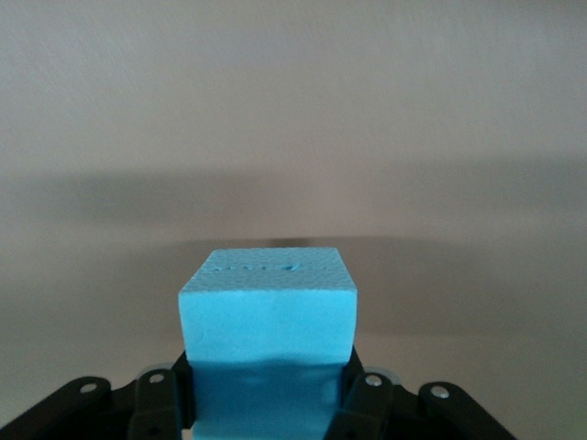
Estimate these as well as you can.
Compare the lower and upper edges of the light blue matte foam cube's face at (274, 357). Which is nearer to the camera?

The upper edge

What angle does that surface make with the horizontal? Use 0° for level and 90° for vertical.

7 degrees

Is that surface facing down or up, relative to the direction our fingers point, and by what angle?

Down by 8 degrees

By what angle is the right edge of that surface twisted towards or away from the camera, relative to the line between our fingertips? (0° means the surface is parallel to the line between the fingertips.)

Away from the camera by 4 degrees

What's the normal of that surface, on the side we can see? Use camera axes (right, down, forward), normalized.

x=0.06, y=0.21, z=-0.98

